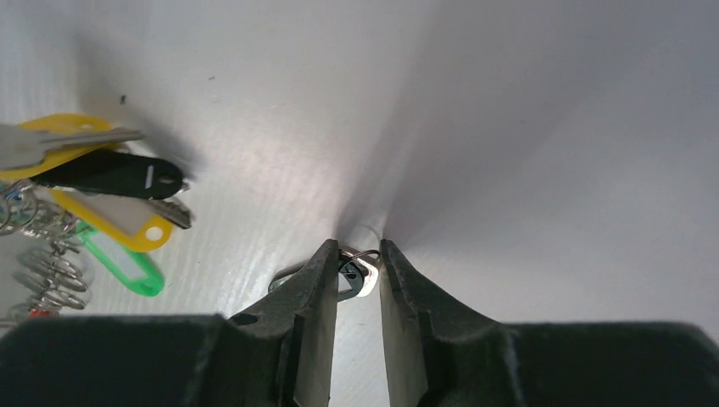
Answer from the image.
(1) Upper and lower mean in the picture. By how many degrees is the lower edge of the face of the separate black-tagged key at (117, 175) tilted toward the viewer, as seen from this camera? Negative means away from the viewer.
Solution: 17
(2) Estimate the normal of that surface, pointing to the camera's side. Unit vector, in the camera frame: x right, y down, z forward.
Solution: (0.43, -0.23, -0.87)
